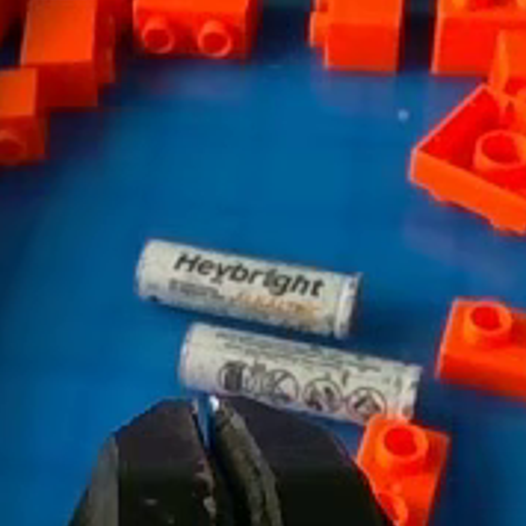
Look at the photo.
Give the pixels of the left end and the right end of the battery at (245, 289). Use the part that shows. (137, 268) and (355, 310)
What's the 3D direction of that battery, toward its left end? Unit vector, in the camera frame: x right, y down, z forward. (-0.96, -0.18, 0.22)
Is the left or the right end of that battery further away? Left.
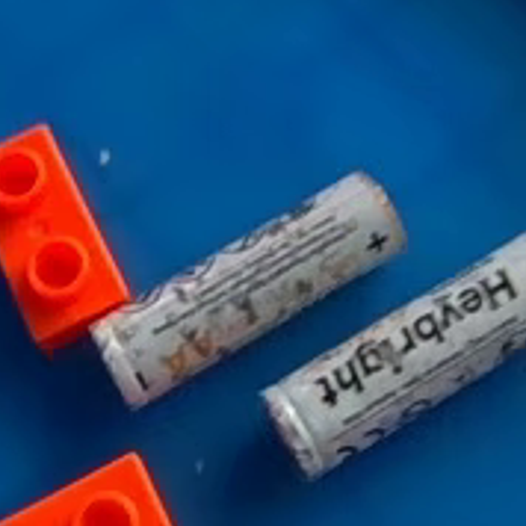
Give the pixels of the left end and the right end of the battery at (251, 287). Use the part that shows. (109, 372) and (391, 203)
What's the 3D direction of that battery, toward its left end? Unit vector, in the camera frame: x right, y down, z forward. (-0.85, 0.50, -0.17)
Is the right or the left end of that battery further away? Right.
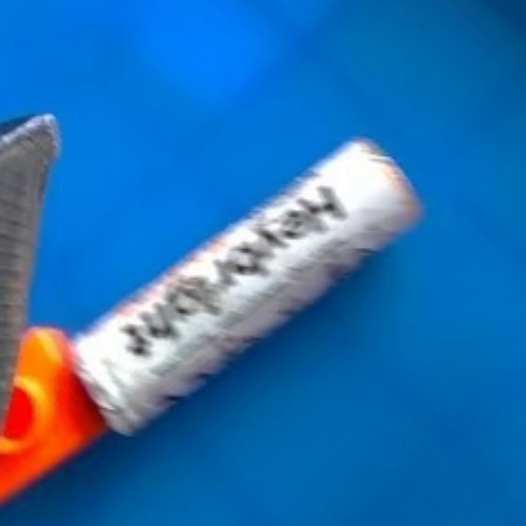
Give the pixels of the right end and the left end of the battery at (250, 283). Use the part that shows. (402, 171) and (92, 400)
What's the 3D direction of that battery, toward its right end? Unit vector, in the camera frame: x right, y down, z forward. (0.81, -0.59, 0.07)
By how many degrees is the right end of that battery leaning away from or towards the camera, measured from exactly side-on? Away by 3 deg.
